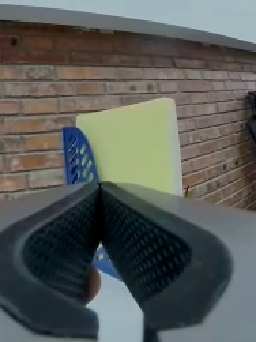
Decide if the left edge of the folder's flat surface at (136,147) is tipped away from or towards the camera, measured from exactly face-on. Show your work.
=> Normal (right, down, forward): [-0.70, 0.14, -0.70]
Result: Away.
